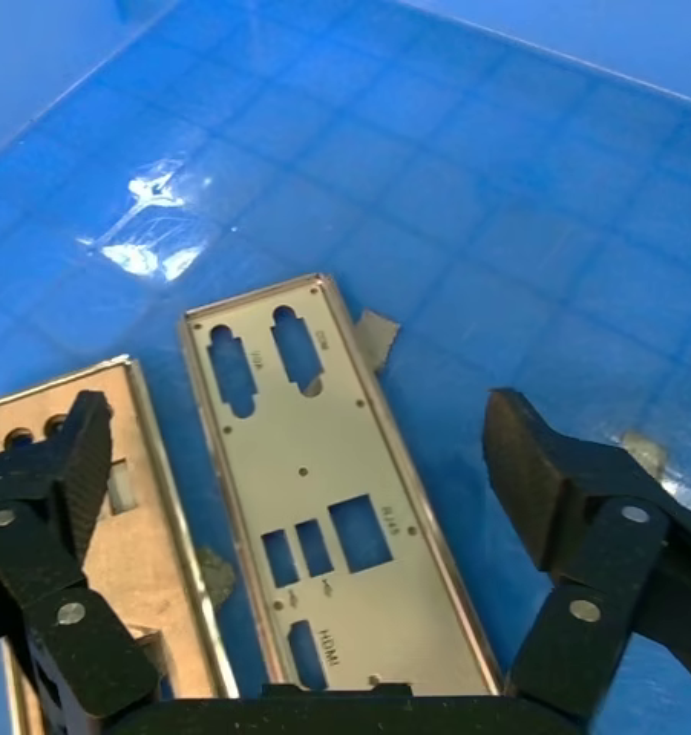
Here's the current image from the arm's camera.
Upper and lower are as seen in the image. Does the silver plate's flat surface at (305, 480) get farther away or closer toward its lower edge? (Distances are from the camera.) Closer
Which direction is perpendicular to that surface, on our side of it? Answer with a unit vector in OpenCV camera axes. (0.02, -0.48, -0.88)
